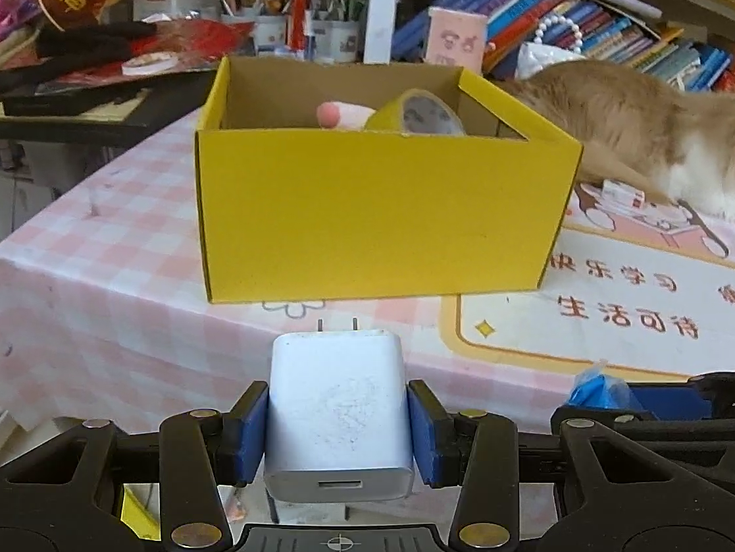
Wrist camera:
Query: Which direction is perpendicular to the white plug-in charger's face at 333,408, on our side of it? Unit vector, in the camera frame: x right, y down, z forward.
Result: (0.00, -0.68, -0.73)
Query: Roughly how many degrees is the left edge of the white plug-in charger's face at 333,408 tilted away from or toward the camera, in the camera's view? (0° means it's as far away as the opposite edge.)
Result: away by 4°
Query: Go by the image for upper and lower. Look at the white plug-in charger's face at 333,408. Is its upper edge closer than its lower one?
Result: no
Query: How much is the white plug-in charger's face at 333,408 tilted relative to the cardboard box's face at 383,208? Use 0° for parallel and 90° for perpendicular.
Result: 81°
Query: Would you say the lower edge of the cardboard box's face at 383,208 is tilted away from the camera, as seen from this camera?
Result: yes
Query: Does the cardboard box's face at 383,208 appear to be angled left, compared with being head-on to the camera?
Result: no
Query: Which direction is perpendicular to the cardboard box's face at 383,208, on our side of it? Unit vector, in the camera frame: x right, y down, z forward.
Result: (0.19, 0.60, -0.77)
